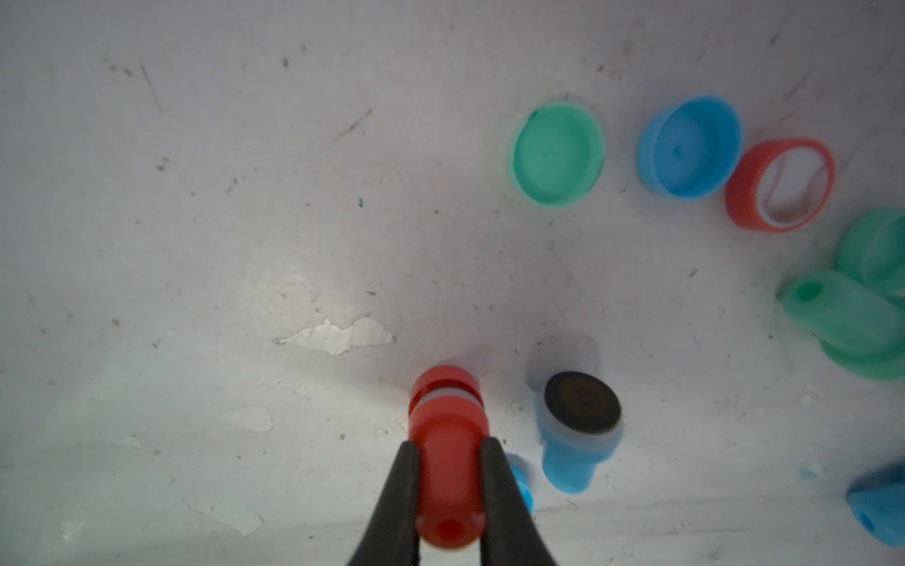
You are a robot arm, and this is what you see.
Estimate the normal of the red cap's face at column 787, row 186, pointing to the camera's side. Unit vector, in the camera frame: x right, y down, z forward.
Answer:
(0.05, 0.29, -0.95)
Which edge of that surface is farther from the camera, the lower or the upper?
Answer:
the lower edge
